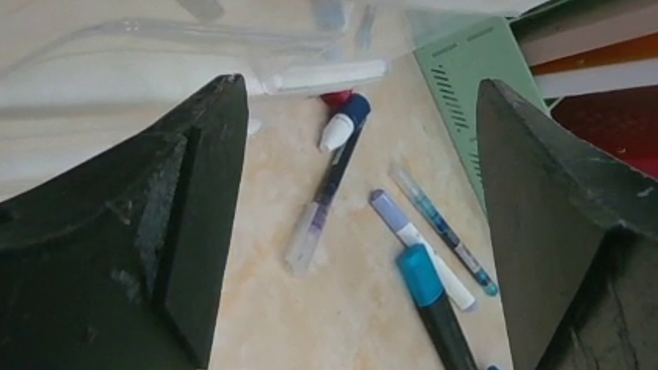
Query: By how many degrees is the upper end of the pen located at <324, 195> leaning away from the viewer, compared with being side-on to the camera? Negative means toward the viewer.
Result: 40
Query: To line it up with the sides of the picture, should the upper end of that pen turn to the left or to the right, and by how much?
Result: turn it left by 25 degrees
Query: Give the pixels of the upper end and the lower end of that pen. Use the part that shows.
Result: <358, 123> and <289, 271>
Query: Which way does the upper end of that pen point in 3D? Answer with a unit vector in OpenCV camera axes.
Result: x=0.33, y=-0.69, z=0.65
